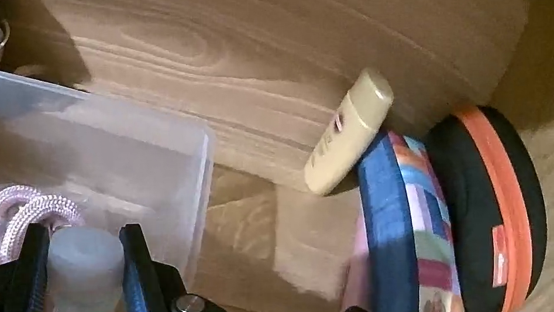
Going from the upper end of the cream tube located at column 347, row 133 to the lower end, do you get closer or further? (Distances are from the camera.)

Further.

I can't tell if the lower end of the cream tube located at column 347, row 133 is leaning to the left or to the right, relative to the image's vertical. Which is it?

Left.

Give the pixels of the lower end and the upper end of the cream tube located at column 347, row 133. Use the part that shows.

column 309, row 190 and column 381, row 74

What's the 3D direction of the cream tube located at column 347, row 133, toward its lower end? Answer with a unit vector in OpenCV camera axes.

(-0.41, 0.68, 0.61)

